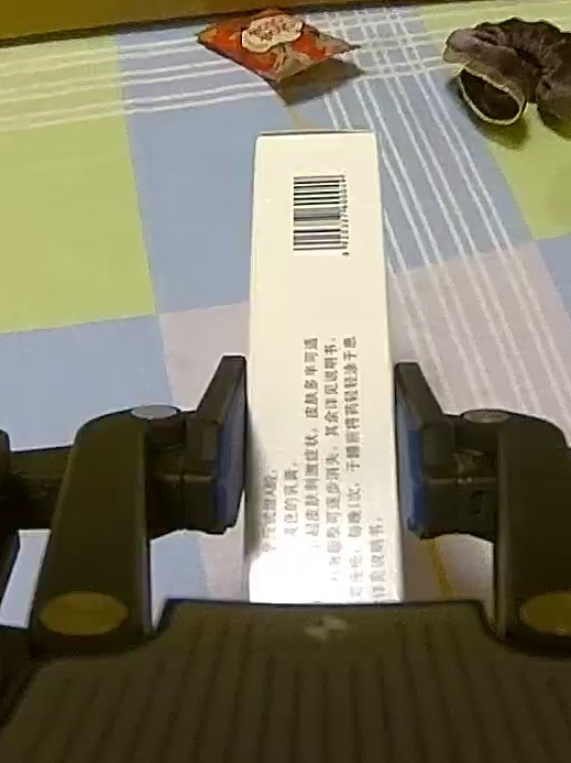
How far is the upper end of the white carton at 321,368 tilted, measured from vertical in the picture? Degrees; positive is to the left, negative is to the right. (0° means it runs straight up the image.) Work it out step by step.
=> Ends: upper 319,132; lower 323,603
Result: 1
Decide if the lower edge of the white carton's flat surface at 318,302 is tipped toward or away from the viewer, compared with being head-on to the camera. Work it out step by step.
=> Normal (right, down, forward): x=-0.10, y=-0.35, z=-0.93
Result: toward
